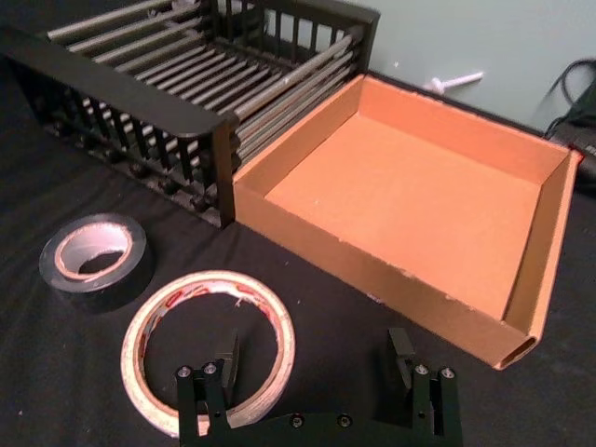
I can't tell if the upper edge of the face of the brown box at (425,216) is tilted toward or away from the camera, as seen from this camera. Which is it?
away from the camera

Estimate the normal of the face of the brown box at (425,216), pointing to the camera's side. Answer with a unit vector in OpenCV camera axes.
(0.06, -0.68, -0.73)

